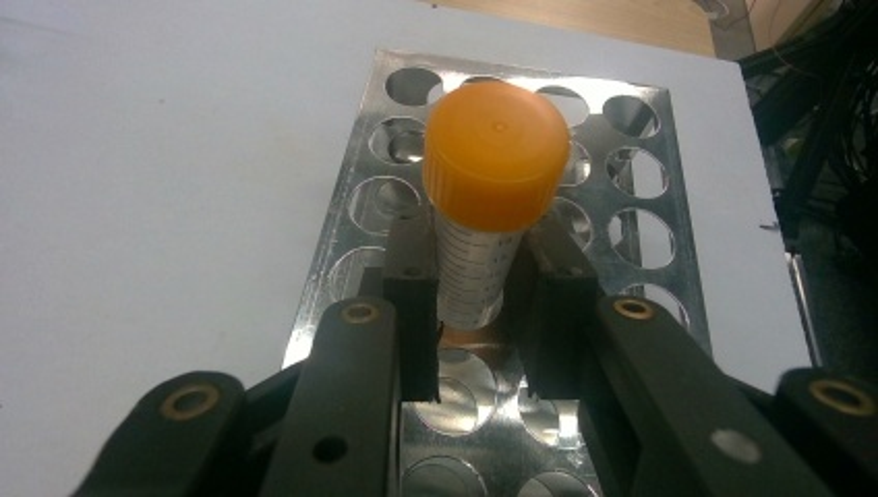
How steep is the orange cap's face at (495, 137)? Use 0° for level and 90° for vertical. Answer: 8 degrees
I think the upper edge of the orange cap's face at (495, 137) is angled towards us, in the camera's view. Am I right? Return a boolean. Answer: false
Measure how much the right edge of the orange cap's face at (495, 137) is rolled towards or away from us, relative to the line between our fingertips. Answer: 2 degrees towards
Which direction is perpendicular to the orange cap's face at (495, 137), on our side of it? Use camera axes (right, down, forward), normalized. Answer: (-0.02, -0.41, -0.91)
